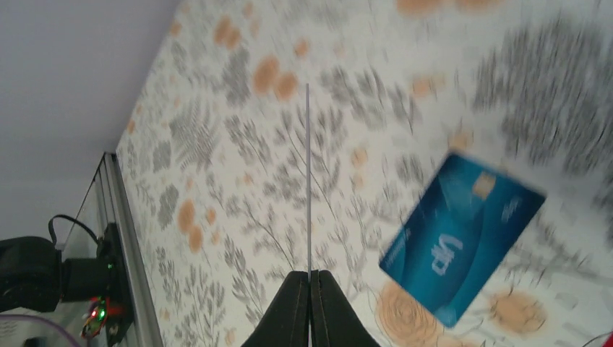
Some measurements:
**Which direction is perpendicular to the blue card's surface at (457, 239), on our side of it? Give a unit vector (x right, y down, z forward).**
[-0.67, -0.20, -0.72]

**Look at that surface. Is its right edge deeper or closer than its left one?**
Closer

